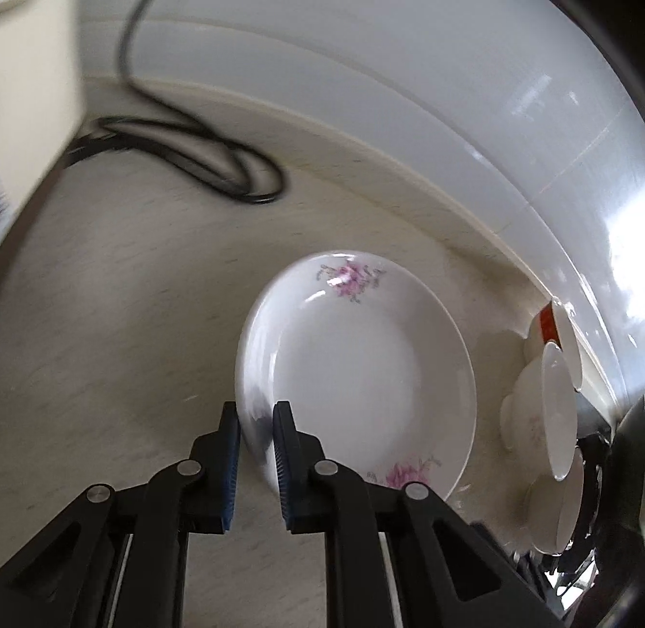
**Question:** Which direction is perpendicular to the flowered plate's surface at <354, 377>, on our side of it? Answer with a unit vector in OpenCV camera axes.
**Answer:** (0.44, -0.32, -0.84)

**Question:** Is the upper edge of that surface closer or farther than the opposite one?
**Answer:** Farther

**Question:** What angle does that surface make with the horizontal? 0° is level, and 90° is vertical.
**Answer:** 4°

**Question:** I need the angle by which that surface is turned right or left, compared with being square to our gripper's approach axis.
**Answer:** Right by 15°

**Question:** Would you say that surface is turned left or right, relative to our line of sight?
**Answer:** Right

